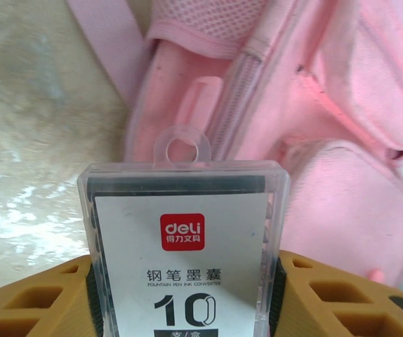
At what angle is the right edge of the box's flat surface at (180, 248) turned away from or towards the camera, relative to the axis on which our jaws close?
2° away from the camera.
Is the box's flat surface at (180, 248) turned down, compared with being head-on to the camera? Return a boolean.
True
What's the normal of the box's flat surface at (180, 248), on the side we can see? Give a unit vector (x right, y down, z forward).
x=0.09, y=0.32, z=-0.94
